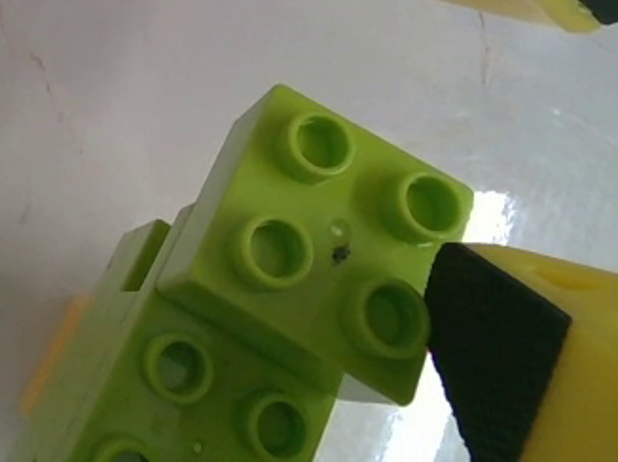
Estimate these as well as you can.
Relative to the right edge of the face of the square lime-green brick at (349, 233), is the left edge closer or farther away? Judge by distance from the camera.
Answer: Closer
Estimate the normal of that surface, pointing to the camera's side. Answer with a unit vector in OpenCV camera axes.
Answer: x=0.36, y=-0.11, z=-0.93
